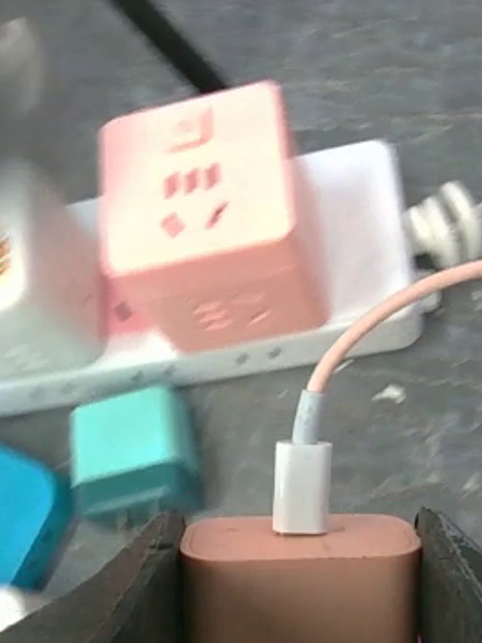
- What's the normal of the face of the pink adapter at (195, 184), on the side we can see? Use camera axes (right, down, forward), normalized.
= [-0.27, -0.43, -0.86]
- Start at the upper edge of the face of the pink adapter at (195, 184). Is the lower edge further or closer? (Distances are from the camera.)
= closer
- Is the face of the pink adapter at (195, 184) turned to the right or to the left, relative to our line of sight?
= to the left
